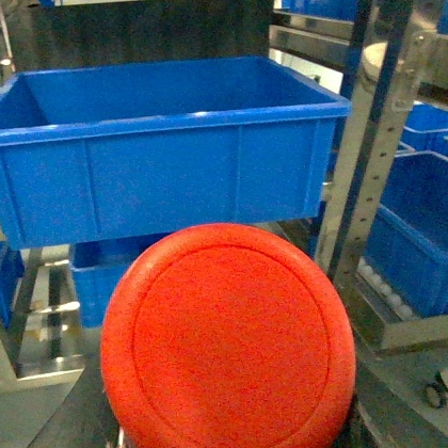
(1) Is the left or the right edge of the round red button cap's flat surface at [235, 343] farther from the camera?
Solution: Right.
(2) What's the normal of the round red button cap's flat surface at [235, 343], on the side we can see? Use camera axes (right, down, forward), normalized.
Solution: (0.17, -0.15, -0.97)
